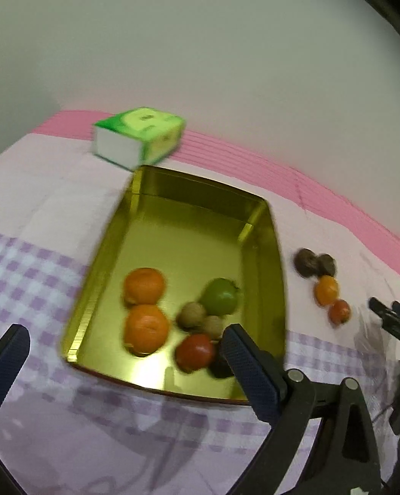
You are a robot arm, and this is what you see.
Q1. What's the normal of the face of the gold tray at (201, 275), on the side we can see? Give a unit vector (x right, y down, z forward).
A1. (0.31, -0.59, -0.75)

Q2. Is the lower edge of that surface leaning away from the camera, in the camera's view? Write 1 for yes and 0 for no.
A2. 0

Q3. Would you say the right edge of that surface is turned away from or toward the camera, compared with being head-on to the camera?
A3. Away from the camera.

